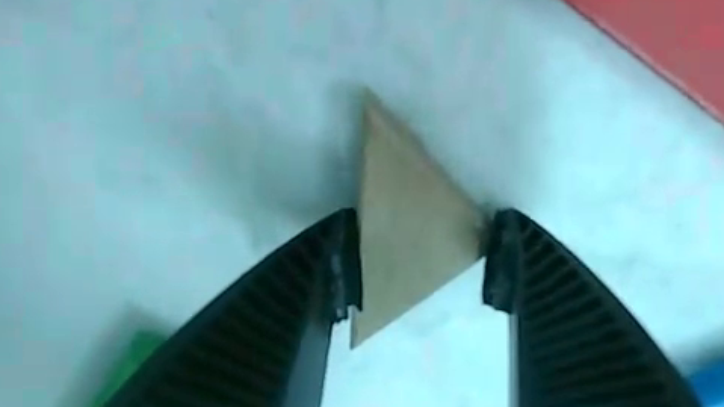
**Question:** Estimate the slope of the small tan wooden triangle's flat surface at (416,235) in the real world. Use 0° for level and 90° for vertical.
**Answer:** 6°.

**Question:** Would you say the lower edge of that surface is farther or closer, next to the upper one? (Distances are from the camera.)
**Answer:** Farther.

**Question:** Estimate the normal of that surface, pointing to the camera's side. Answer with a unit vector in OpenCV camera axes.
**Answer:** [-0.02, 0.42, -0.91]

